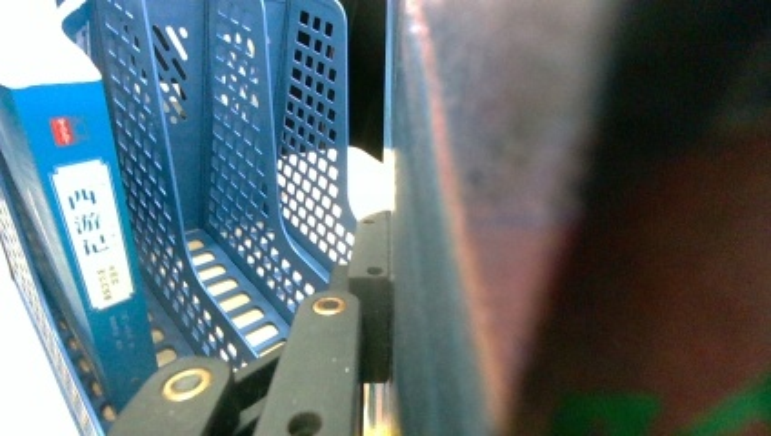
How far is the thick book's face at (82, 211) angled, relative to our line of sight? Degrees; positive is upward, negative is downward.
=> -32
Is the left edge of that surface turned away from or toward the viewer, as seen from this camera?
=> Toward the viewer
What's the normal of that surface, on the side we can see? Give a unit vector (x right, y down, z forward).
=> x=0.76, y=0.51, z=-0.40
